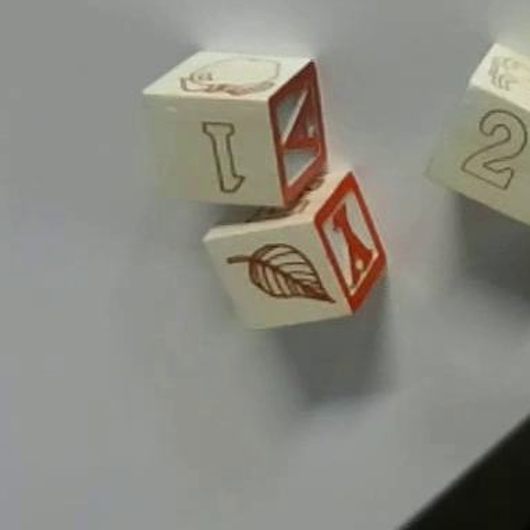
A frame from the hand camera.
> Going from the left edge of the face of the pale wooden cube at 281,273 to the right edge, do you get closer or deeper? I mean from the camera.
closer
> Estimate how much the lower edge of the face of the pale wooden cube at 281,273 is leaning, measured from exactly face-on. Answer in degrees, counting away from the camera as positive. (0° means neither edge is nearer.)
35
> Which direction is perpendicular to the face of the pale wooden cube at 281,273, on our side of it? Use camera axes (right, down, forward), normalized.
x=-0.38, y=0.52, z=-0.76
